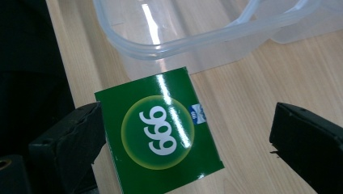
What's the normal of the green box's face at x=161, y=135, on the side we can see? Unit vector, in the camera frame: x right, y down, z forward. x=0.13, y=-0.22, z=-0.97
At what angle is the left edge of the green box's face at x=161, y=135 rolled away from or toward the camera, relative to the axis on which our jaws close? Toward the camera by 7 degrees.
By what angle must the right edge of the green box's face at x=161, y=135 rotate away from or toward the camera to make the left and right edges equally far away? Turn it toward the camera by 4 degrees.
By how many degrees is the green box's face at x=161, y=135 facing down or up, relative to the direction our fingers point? Up by 31 degrees.
